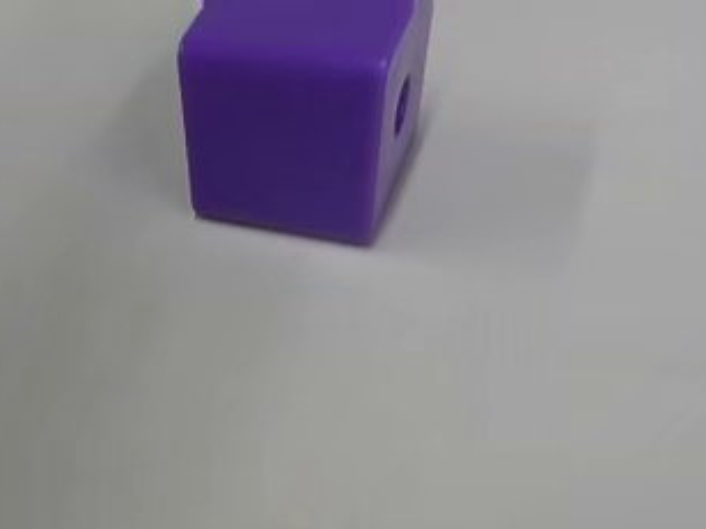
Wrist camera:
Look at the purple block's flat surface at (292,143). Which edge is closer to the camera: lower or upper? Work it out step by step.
Normal (right, down, forward): [-0.25, 0.61, -0.75]
Result: upper
